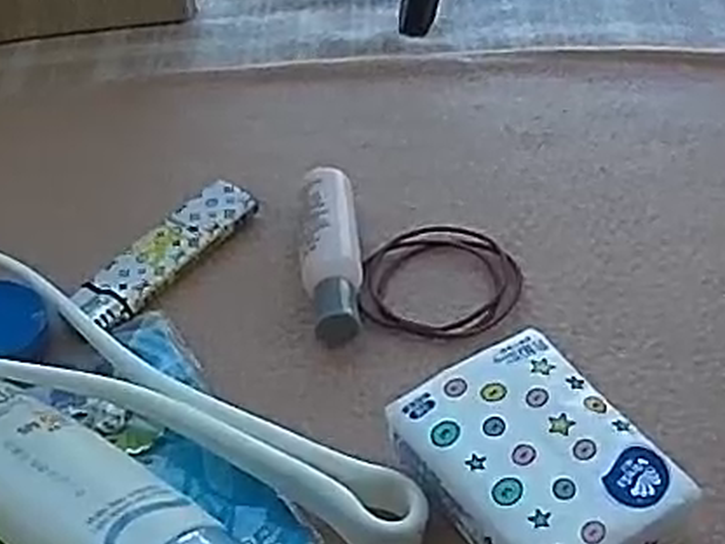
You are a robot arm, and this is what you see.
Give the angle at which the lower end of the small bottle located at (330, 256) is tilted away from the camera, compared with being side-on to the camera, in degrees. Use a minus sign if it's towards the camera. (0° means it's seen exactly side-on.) -42
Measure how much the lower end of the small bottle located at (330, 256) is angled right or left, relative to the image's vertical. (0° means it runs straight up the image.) Right by 4°.
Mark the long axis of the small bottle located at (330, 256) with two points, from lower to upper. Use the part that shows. (336, 346) and (324, 166)
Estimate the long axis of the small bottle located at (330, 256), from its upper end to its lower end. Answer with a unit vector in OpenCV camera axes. (0.07, 0.75, -0.65)
